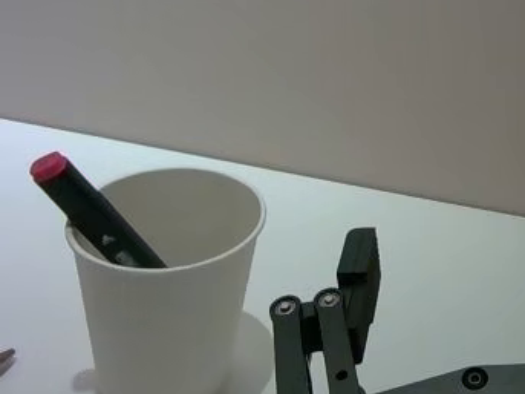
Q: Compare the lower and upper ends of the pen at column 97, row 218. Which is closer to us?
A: the upper end
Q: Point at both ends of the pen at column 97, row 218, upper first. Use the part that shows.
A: column 38, row 158 and column 153, row 276
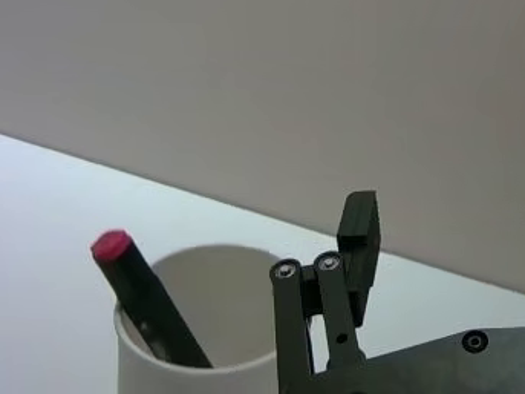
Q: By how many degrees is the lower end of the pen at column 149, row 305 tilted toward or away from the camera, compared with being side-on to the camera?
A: 29 degrees away from the camera
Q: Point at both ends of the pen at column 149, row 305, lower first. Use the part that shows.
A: column 198, row 377 and column 102, row 234
